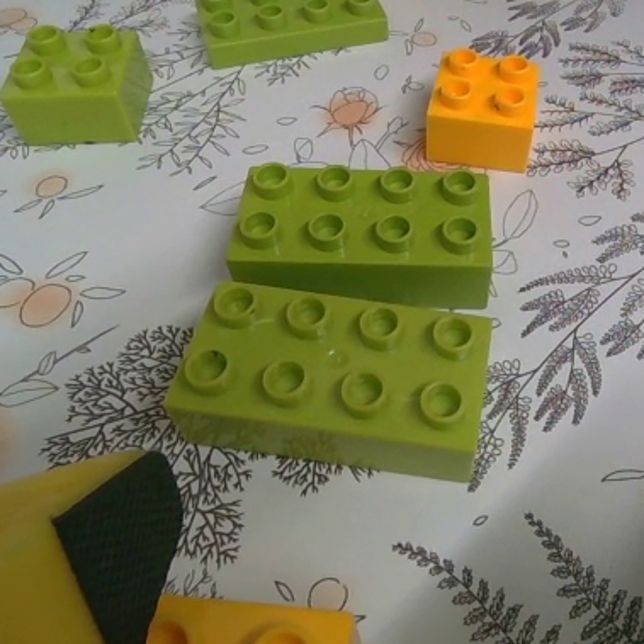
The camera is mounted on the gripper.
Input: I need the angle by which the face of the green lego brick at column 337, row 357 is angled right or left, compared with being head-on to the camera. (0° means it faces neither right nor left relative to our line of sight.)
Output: left by 6°
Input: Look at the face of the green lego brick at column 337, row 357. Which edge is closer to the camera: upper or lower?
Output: lower
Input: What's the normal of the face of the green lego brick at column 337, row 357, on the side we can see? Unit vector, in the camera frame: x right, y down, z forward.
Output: (-0.11, -0.52, -0.85)
